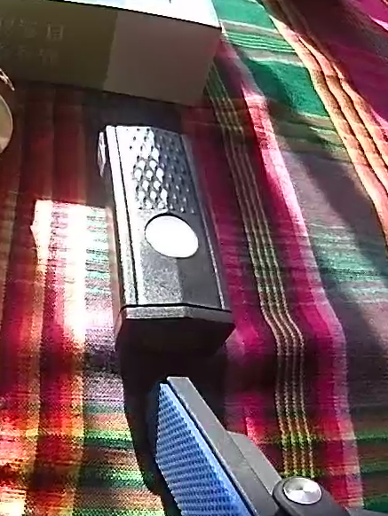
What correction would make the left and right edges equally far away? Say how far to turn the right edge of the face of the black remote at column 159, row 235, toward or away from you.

turn it 16 degrees toward me

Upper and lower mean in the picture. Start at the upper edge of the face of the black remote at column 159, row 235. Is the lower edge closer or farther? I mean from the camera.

closer

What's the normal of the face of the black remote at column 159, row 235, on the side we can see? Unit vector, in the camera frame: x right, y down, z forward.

[0.26, -0.61, -0.75]

